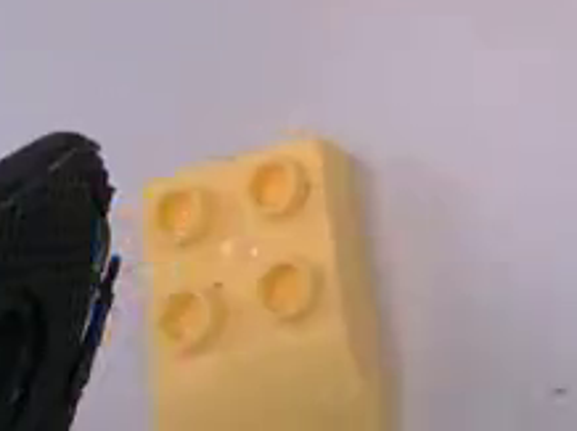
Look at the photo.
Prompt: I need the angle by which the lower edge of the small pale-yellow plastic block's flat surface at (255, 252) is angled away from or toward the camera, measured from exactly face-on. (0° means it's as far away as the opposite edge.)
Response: toward by 6°

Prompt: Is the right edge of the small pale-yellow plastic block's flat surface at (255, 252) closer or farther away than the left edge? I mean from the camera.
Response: closer

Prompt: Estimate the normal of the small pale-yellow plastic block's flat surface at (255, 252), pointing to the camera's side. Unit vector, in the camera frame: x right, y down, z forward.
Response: x=-0.30, y=-0.13, z=-0.95

